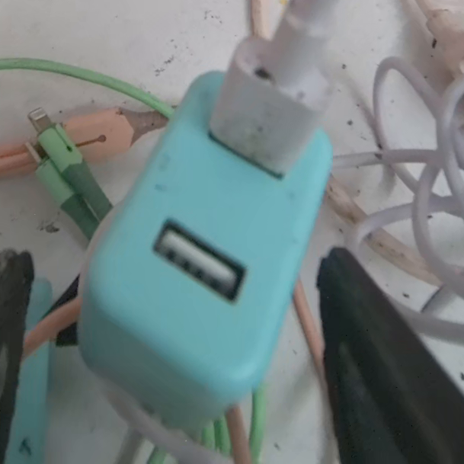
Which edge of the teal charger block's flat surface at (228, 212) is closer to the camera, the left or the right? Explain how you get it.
Normal (right, down, forward): [0.18, -0.23, -0.96]
Result: left
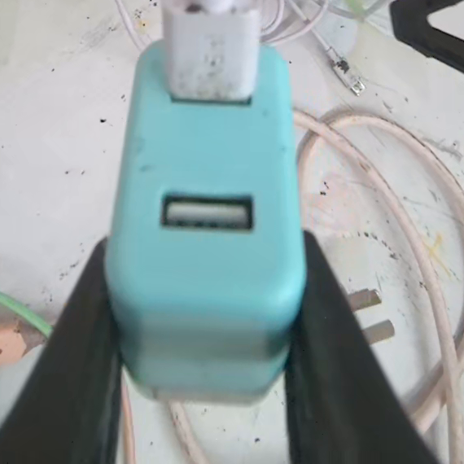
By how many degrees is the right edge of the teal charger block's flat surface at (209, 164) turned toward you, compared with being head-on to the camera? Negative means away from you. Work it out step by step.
Normal (right, down, forward): [0.05, -0.29, -0.96]
Result: -1
